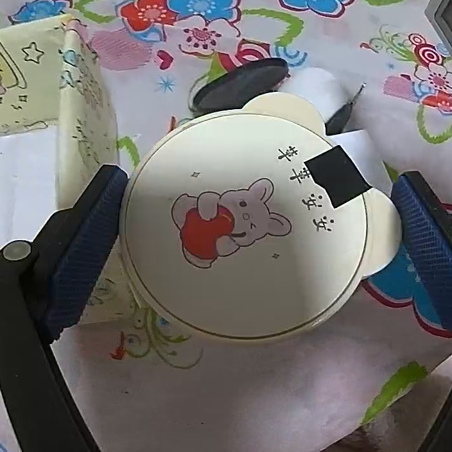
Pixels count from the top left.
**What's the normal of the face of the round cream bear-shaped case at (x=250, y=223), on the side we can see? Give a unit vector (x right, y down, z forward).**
x=-0.06, y=-0.24, z=-0.97

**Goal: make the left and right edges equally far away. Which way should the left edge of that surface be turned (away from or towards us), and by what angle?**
0°

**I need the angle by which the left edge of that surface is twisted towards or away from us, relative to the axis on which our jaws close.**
0°

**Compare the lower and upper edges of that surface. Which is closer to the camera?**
the lower edge

